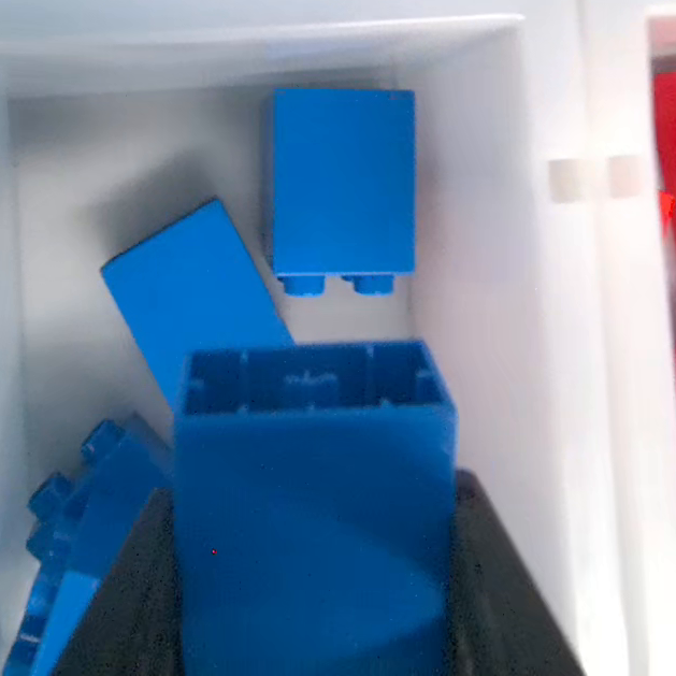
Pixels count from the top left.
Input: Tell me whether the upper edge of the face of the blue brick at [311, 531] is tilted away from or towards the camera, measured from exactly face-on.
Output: towards
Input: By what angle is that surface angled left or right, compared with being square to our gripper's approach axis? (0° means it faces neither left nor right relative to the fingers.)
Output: 6 degrees right
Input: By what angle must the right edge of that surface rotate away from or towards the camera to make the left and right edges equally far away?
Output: turn it 7 degrees towards the camera
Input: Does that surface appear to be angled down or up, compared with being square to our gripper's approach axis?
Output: up
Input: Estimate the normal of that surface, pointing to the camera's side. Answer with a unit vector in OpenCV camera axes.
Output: (0.14, 0.37, -0.92)
